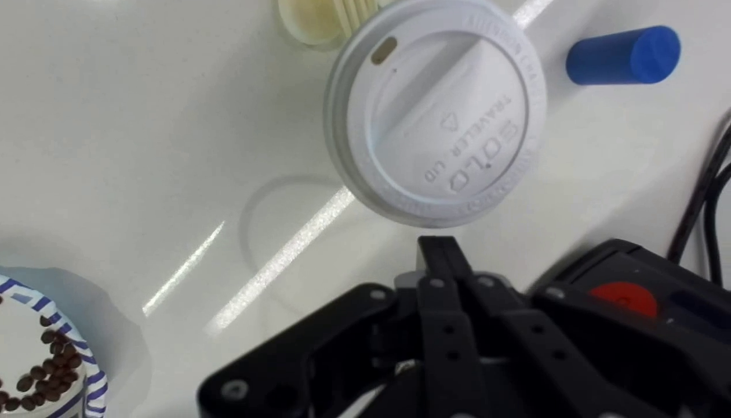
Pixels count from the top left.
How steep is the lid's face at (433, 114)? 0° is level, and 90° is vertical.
4°.
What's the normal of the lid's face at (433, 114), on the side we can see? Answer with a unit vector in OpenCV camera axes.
x=0.07, y=0.31, z=-0.95
